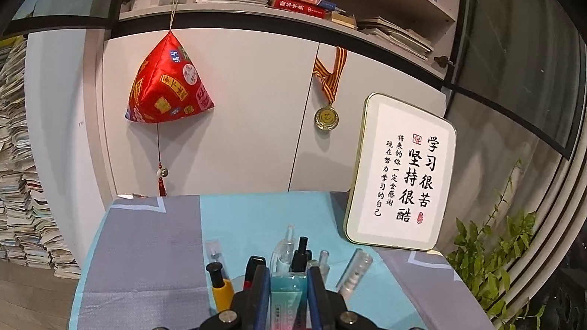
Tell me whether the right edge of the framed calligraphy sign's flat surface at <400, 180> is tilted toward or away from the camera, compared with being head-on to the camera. away
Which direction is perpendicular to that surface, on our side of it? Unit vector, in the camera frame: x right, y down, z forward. x=0.08, y=-0.01, z=-1.00
